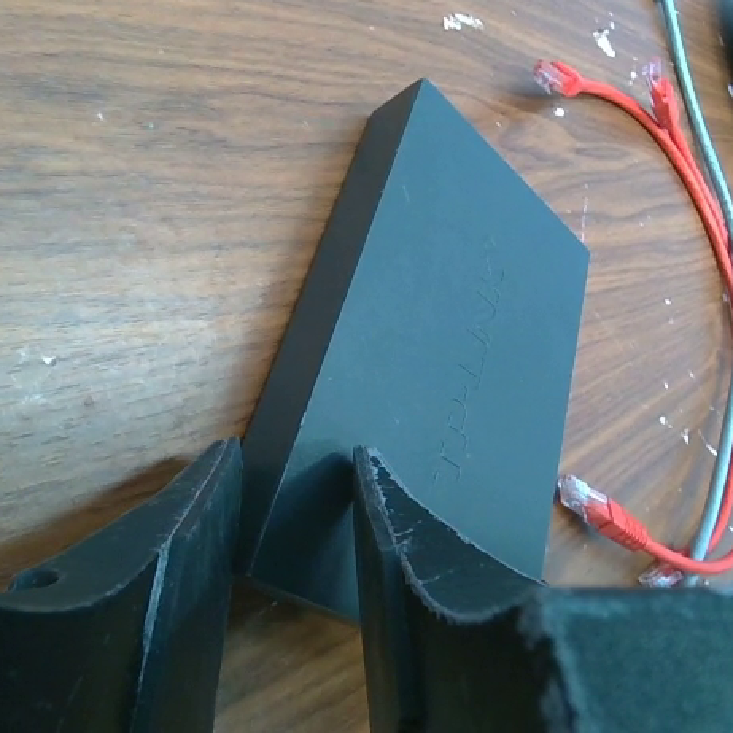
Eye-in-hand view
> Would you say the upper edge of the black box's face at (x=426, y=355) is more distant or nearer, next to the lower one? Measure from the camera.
more distant
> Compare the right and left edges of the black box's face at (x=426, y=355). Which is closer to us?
the left edge
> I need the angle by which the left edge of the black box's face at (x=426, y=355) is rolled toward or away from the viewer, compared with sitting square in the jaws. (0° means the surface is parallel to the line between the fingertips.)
34° toward the viewer
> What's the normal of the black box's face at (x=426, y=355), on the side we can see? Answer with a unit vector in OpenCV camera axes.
x=0.62, y=-0.17, z=-0.77
